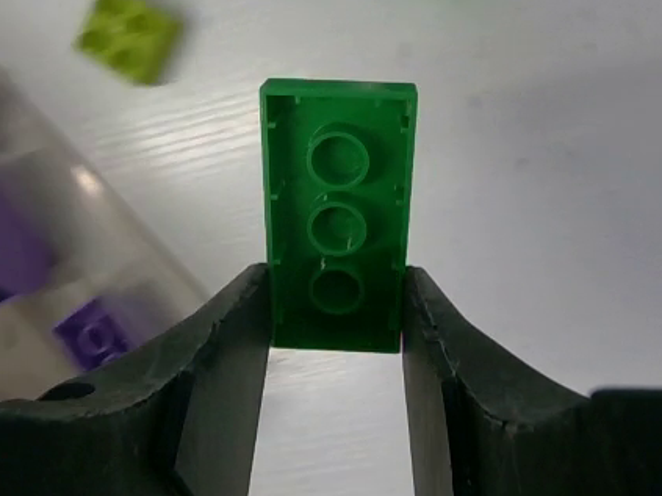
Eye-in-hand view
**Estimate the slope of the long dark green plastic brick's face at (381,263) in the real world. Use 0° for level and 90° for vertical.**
15 degrees

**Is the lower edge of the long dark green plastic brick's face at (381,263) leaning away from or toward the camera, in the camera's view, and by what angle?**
away by 29 degrees

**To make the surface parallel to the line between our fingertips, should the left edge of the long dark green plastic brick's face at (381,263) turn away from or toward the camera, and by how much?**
turn it toward the camera by 1 degree

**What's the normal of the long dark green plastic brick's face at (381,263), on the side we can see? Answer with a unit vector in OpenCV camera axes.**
x=-0.08, y=0.46, z=-0.89

